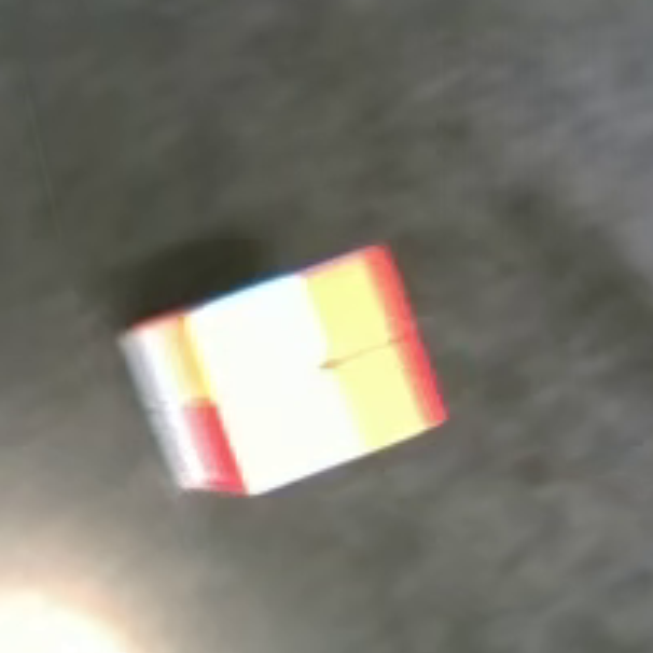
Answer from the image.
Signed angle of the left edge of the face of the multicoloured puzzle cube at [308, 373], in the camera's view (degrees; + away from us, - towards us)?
-26
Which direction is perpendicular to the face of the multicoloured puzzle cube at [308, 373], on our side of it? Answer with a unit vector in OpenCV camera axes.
[0.44, -0.11, -0.89]
